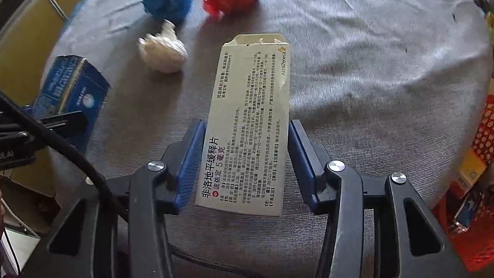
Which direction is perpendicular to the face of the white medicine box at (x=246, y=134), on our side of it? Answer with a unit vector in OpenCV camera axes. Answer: x=-0.15, y=-0.19, z=-0.97
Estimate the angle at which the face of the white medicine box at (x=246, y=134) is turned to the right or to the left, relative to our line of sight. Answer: 9 degrees left
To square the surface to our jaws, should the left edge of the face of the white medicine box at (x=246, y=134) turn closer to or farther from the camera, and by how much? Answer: Turn it 10 degrees closer to the camera
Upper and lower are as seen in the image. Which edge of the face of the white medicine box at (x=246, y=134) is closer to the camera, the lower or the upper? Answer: Lower
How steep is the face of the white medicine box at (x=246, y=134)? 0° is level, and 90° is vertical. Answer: 9 degrees
